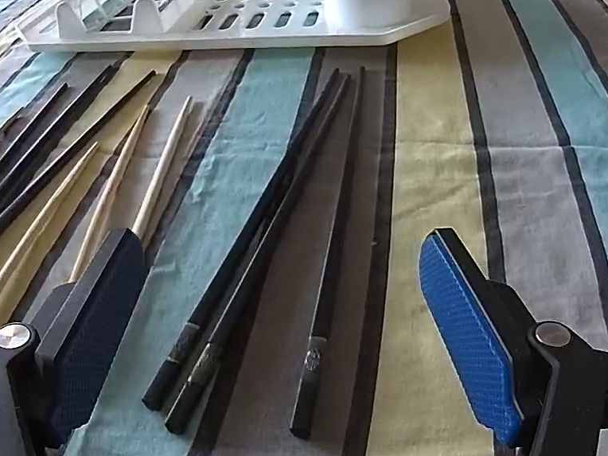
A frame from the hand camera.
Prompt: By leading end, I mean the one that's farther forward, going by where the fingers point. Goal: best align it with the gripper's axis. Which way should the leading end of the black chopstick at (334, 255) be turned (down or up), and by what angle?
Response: turn it 22° down

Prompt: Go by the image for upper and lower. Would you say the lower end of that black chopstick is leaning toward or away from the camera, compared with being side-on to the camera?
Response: toward

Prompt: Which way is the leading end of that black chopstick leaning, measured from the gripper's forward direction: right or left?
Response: right

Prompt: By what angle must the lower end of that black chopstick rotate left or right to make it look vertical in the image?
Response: turn it 10° right

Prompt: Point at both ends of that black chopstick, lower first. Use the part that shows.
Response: (297, 438) and (362, 67)

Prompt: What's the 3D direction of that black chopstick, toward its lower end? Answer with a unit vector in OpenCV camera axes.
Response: [-0.17, 0.75, -0.64]

